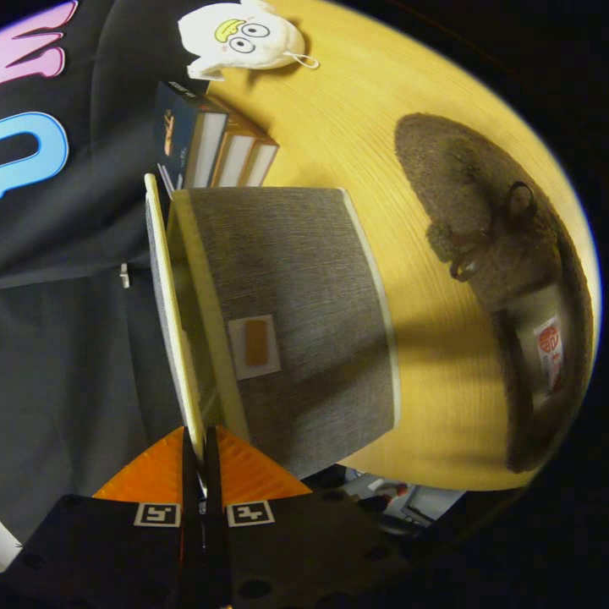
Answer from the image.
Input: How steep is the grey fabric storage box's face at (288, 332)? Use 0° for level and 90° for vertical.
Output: 87°
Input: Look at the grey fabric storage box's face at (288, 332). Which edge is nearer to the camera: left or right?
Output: left
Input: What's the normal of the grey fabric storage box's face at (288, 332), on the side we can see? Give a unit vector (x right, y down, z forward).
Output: x=0.58, y=-0.16, z=-0.80
